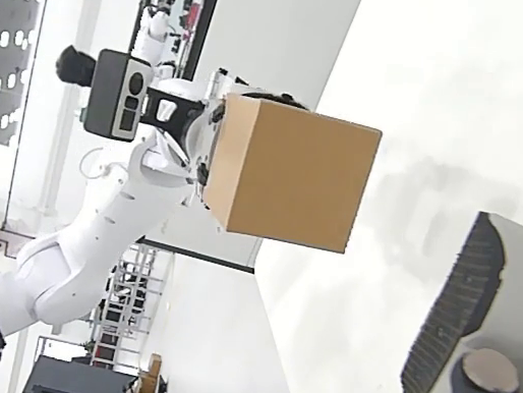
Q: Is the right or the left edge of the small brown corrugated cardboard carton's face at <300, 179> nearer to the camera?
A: Left
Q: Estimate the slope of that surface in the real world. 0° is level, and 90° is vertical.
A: 83°
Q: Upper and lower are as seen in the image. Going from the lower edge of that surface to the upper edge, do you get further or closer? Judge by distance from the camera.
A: Closer
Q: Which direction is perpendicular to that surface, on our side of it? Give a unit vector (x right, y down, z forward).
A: x=0.26, y=0.25, z=-0.93
